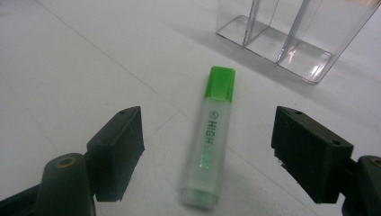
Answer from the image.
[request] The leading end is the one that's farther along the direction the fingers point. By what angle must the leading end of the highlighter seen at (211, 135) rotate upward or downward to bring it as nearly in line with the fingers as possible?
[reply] turn it down by 37°
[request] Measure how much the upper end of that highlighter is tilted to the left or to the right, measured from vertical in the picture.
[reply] right by 12°
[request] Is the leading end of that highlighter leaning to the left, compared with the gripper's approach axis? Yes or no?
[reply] no
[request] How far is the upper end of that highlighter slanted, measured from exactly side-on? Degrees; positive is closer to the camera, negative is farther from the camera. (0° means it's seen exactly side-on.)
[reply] -32
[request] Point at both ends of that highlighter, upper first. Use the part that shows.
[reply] (226, 67) and (195, 207)
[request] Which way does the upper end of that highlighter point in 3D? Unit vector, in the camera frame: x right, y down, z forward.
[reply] [0.25, -0.79, 0.56]
